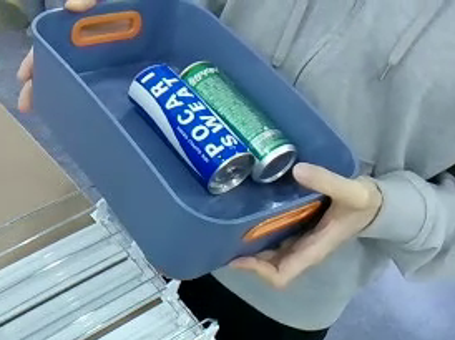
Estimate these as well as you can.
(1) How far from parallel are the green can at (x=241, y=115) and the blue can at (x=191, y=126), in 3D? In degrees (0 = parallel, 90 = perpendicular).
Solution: 2 deg.
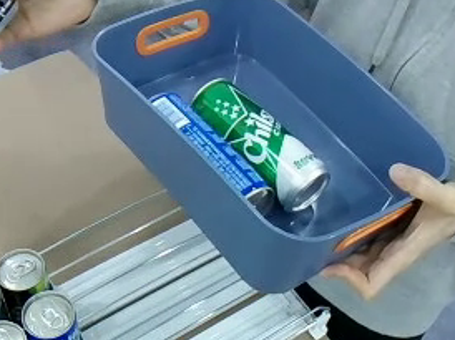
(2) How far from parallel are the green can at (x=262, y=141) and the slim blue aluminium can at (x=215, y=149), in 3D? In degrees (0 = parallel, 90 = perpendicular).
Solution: 1 deg.
